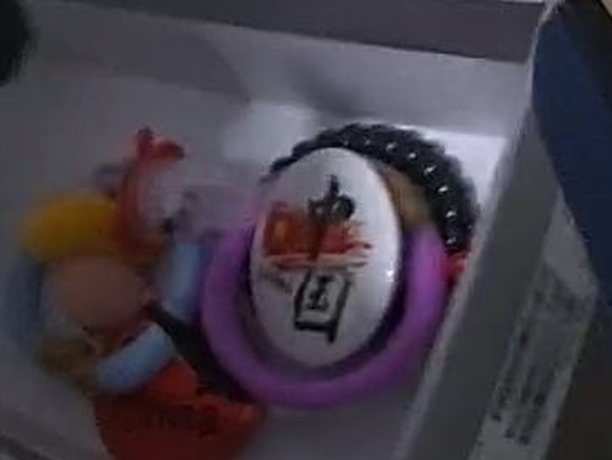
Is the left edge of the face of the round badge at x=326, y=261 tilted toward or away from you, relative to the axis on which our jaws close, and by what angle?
Away by 47 degrees
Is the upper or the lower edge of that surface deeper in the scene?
Upper
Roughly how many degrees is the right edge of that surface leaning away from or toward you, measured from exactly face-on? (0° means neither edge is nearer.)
Toward by 44 degrees
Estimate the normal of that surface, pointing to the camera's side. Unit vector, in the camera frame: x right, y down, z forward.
(-0.71, -0.13, -0.70)
